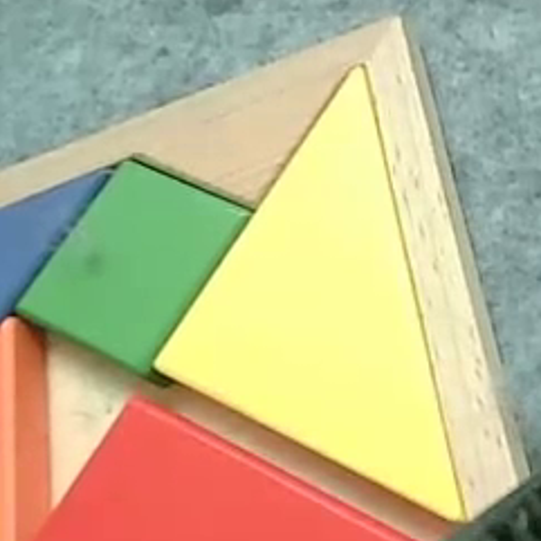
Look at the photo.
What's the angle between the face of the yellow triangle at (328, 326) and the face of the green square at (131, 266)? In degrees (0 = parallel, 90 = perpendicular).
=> 2 degrees
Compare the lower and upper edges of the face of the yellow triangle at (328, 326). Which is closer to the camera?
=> The lower edge
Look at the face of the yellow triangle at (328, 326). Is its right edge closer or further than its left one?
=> Closer
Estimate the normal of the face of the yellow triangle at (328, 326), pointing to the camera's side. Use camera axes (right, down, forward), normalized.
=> (-0.51, -0.40, -0.76)
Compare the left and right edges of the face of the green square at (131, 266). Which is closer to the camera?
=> The right edge
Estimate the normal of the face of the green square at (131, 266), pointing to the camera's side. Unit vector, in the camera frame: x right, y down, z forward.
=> (-0.54, -0.40, -0.74)
